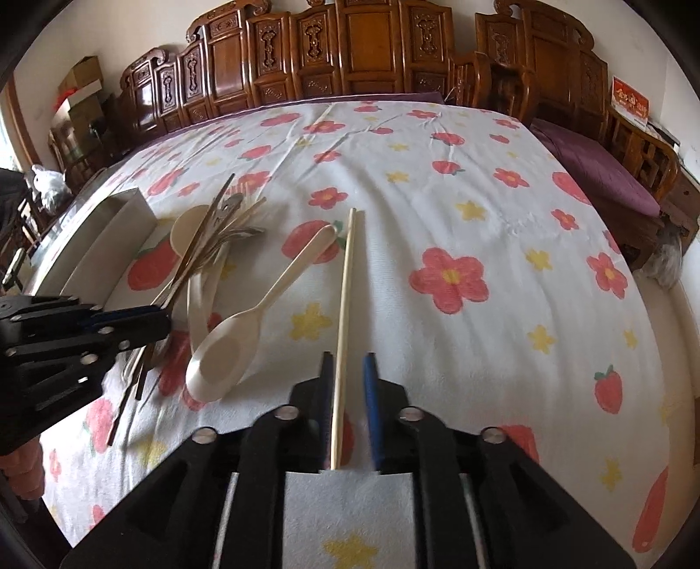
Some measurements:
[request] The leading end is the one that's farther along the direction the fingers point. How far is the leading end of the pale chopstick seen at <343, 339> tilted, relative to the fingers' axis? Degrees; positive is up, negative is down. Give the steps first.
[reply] Ends: upper <351, 207>; lower <335, 469>
Axis, lower to upper (right, down, forward): [0.04, -0.79, 0.61]
Fingers: [-0.01, -0.22, 0.98]
Result: 40
